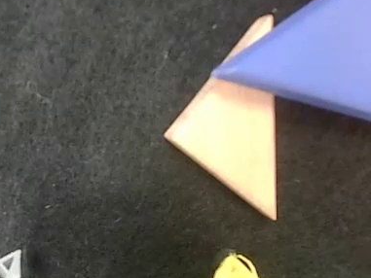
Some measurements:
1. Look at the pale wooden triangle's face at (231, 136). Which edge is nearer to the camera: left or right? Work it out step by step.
Normal (right, down, forward): [0.26, 0.10, -0.96]
Result: The left edge
